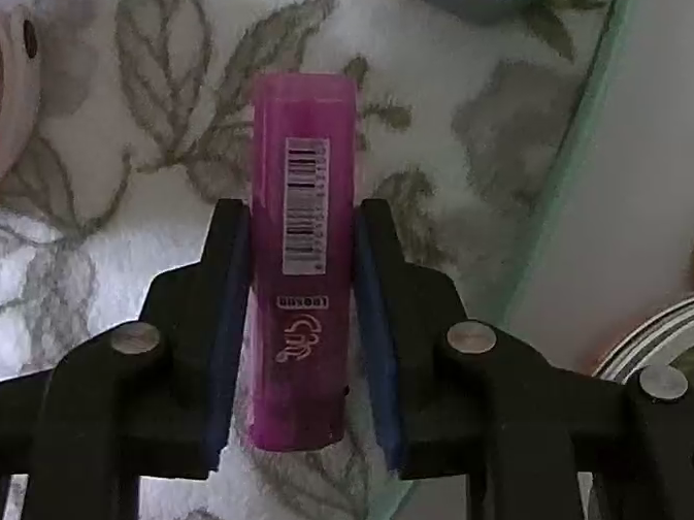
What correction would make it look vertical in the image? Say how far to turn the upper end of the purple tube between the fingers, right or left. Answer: Turn it left by 3°.
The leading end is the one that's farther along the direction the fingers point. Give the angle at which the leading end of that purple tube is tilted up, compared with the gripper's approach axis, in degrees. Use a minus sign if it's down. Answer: 69
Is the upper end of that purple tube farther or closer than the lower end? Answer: Closer.
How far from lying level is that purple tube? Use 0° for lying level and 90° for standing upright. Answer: 9°.
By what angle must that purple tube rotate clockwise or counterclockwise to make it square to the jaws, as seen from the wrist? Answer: Turn it counterclockwise by 3°.
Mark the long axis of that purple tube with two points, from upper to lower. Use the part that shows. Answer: (313, 74) and (292, 452)
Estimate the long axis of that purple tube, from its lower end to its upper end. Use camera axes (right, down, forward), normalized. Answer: x=0.06, y=-0.97, z=-0.22
